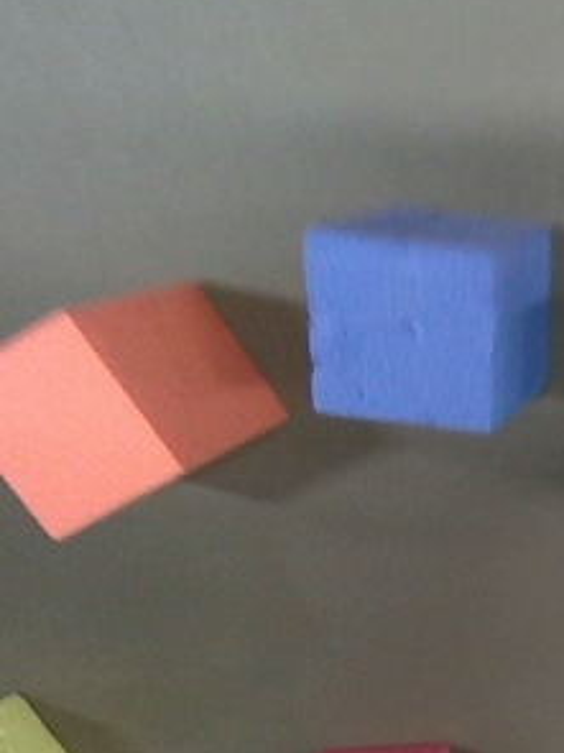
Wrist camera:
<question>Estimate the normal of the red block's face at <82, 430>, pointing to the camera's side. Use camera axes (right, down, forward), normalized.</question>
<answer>x=-0.50, y=0.30, z=-0.81</answer>
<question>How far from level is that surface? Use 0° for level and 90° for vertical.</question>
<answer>1 deg</answer>
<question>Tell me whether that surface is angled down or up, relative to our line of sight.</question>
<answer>Down</answer>
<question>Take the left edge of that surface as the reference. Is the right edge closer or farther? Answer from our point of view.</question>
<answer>Closer</answer>
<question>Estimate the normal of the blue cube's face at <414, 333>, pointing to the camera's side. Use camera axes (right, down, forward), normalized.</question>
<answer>x=-0.48, y=0.30, z=-0.83</answer>
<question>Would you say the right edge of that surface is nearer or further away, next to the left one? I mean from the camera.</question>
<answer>Nearer</answer>
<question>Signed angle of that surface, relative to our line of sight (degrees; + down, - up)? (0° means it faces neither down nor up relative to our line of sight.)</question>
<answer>16</answer>
